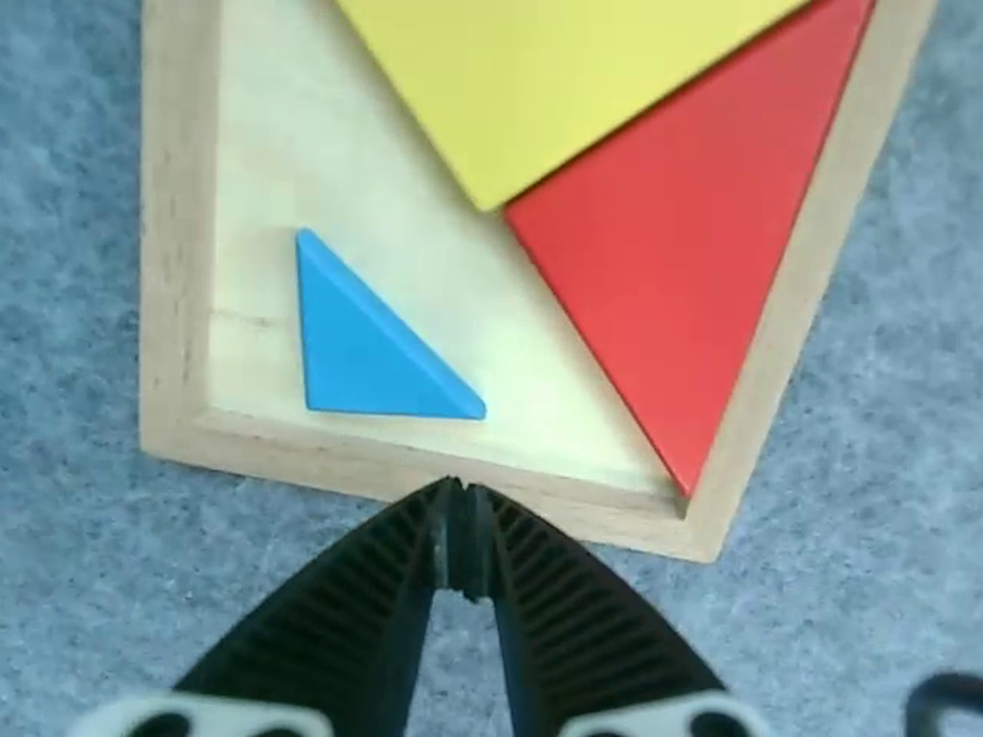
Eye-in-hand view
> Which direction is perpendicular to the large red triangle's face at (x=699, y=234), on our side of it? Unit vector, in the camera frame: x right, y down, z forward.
[-0.03, 0.38, -0.92]
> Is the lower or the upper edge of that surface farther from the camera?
The lower edge.
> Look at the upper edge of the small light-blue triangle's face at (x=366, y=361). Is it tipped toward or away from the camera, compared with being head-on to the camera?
Toward the camera.
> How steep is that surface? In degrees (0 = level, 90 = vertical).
0°.
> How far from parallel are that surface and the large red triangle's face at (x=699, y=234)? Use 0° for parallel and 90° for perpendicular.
1°.
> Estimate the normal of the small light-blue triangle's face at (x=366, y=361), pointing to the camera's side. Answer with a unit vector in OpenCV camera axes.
[-0.06, 0.38, -0.92]
